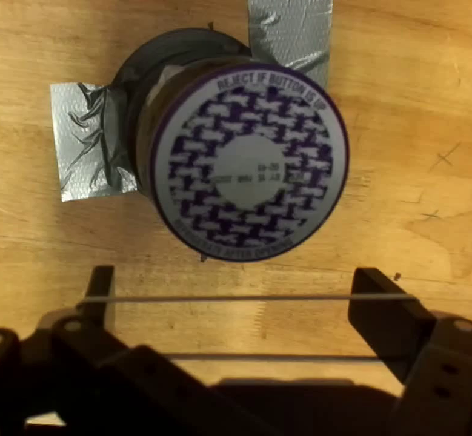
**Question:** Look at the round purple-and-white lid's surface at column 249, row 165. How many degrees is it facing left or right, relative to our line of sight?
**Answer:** right by 16°

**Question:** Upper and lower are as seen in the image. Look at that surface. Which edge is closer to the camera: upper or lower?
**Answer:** the upper edge

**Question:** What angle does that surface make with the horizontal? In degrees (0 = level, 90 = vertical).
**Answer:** 2°

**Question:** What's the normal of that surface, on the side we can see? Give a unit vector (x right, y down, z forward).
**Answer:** (0.23, 0.30, -0.93)

